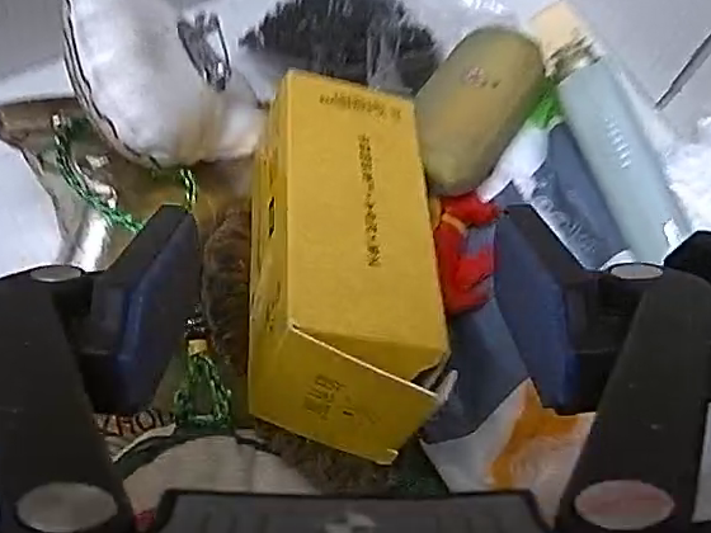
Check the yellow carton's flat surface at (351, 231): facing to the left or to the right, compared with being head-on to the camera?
Right

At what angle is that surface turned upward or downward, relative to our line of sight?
41° up

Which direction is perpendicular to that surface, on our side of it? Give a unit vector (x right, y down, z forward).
(0.28, -0.60, -0.75)

